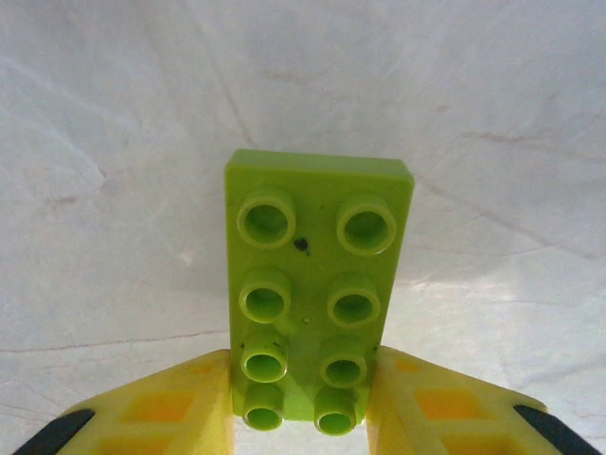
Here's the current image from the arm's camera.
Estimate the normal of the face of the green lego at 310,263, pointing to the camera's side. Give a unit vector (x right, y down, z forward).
x=-0.03, y=0.41, z=-0.91
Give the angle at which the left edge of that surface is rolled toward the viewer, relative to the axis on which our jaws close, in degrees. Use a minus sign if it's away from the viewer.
-2
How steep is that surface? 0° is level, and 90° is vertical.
3 degrees
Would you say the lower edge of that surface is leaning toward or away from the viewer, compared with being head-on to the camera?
away from the viewer
